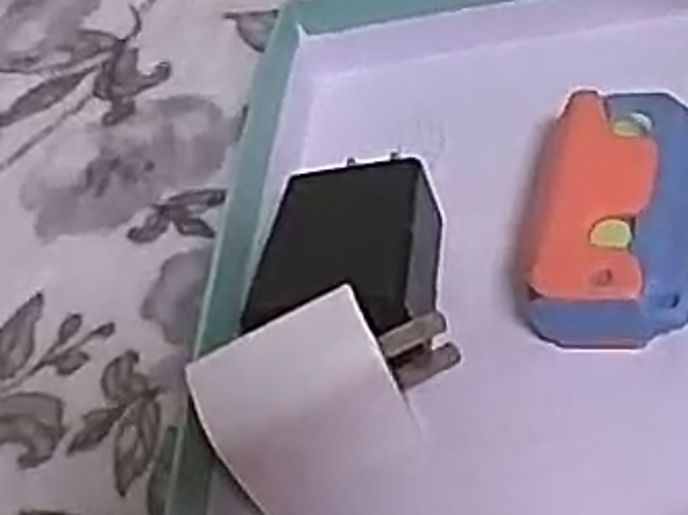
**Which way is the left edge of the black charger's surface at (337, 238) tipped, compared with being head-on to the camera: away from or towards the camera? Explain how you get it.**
Normal (right, down, forward): x=-0.31, y=-0.71, z=-0.64
Result: Away.

